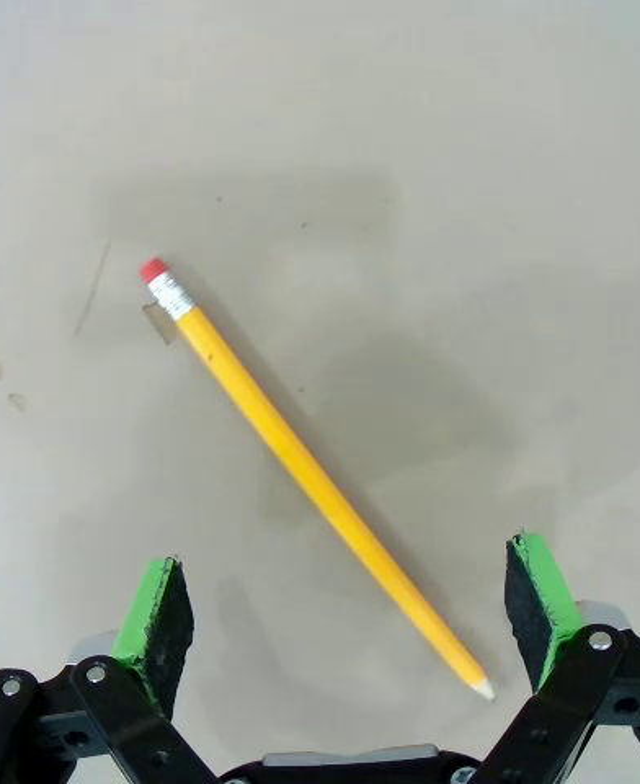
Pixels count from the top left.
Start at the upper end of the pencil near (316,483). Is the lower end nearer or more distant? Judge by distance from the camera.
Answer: More distant.
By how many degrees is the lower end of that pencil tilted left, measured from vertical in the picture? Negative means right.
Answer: -39
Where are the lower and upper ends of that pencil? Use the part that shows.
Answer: (492,698) and (146,264)
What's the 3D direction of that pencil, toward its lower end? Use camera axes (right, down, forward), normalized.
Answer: x=0.59, y=0.78, z=0.18
